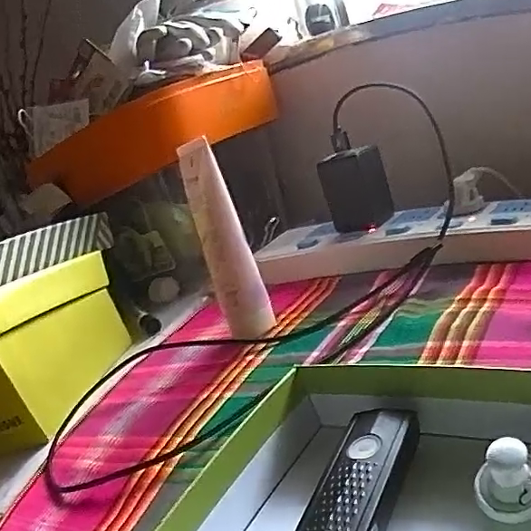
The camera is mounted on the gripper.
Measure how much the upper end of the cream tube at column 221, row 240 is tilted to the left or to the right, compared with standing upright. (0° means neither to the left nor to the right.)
Right by 3 degrees.
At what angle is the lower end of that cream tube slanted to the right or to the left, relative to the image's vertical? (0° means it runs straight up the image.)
Right by 19 degrees.
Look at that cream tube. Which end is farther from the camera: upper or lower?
Lower.
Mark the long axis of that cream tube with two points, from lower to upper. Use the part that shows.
column 257, row 341 and column 190, row 140
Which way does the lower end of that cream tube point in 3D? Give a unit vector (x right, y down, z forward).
x=0.32, y=0.92, z=0.21
